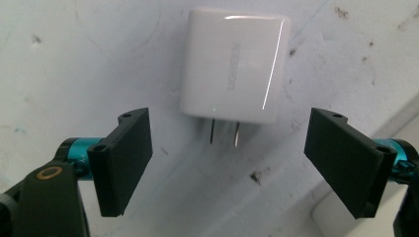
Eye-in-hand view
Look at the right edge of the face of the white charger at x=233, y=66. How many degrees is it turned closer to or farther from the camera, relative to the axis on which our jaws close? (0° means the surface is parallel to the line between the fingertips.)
4° closer to the camera
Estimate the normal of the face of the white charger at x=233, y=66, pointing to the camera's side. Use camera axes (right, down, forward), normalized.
x=-0.08, y=0.14, z=-0.99
